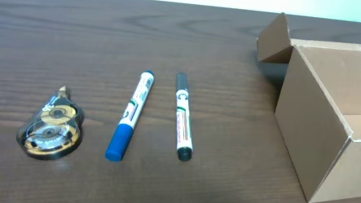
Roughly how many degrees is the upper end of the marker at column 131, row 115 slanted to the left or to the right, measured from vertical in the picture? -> to the right by 24 deg
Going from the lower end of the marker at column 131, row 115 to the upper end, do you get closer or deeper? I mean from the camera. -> deeper
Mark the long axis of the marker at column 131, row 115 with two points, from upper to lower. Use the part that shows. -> column 151, row 71 and column 111, row 160
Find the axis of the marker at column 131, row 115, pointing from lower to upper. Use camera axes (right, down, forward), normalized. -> (0.18, -0.64, 0.74)
